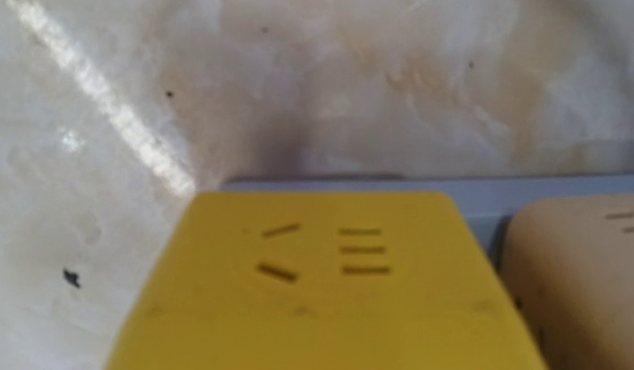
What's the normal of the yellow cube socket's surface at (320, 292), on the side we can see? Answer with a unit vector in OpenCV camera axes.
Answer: (0.02, -0.91, -0.41)
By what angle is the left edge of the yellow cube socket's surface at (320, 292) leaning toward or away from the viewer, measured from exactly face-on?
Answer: Toward the viewer by 2°
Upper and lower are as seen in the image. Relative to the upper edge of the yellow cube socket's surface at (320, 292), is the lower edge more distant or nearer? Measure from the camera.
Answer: Nearer
